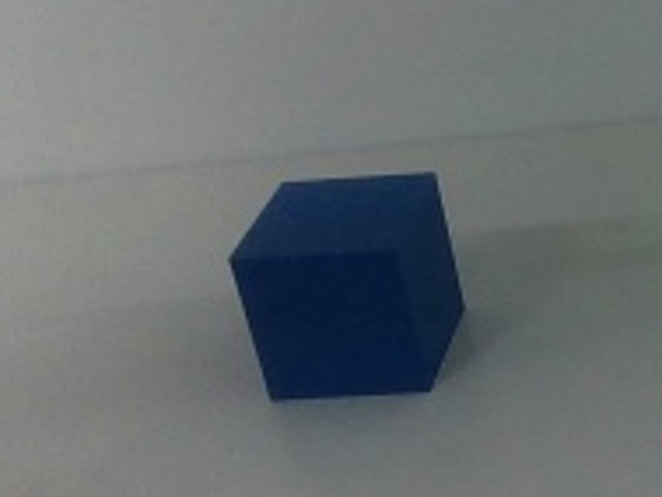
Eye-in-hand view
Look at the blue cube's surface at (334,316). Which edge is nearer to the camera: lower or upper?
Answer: Upper.
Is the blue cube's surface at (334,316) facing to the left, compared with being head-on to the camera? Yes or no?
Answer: Yes.
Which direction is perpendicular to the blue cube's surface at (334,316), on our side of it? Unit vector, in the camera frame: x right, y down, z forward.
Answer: x=-0.20, y=0.54, z=-0.82
